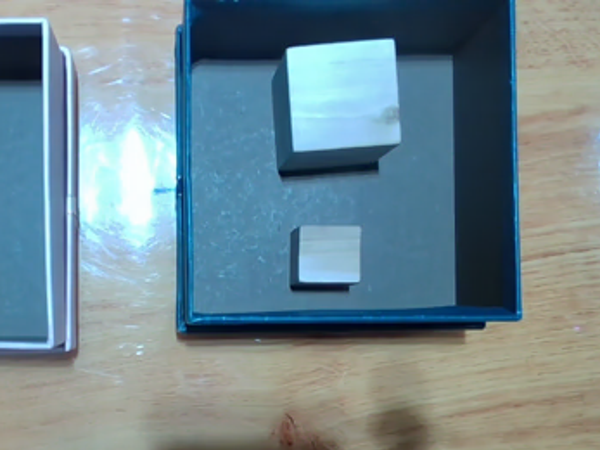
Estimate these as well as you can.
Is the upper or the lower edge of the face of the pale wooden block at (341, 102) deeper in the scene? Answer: Upper
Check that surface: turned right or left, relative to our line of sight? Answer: Right
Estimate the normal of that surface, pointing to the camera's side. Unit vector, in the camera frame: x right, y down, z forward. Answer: [0.15, -0.08, -0.99]
